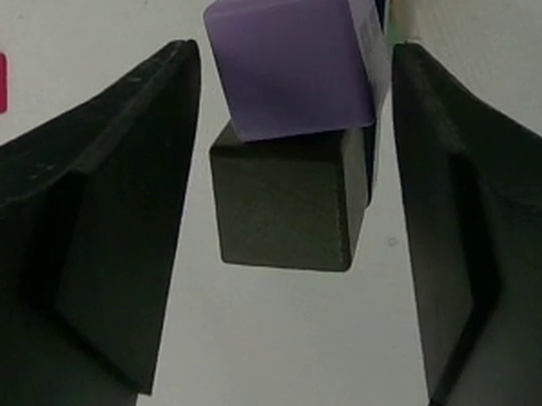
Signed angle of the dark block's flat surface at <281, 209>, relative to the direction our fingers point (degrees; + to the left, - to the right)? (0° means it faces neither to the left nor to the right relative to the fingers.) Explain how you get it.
Normal (right, down, forward): (-0.27, 0.50, -0.82)
Fingers: (0.03, -0.91, 0.41)
Result: 15
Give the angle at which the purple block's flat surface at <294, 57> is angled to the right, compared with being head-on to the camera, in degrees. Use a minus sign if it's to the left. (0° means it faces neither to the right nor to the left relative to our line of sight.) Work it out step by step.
Normal (right, down, forward): (-0.24, 0.50, -0.83)
Result: -13
